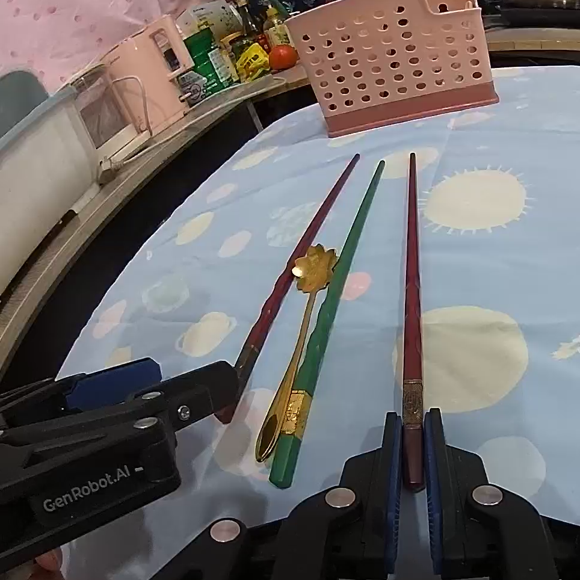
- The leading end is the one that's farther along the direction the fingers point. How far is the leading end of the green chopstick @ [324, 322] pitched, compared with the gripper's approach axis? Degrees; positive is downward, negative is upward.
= -37
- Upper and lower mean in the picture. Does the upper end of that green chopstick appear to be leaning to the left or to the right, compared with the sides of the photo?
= To the right
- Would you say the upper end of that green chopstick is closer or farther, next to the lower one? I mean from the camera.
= Farther
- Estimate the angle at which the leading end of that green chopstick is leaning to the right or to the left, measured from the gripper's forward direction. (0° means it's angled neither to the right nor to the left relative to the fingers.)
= 7° to the right
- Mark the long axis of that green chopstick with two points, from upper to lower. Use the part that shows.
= [383, 161] and [278, 487]
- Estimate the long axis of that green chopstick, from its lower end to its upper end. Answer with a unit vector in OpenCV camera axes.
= (0.31, -0.71, 0.64)
